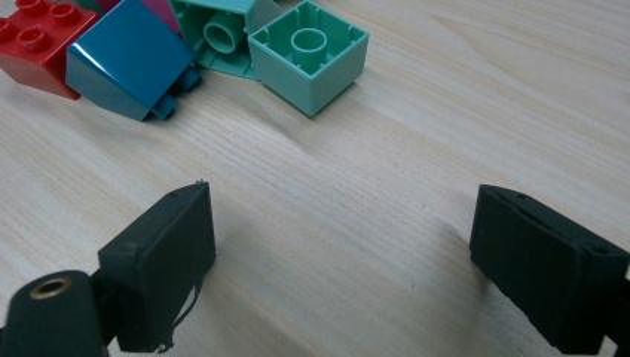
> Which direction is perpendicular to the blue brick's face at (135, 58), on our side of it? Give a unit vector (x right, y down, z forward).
(0.65, -0.06, -0.76)
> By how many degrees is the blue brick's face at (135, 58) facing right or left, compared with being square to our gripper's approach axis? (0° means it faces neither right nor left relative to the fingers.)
right by 43°
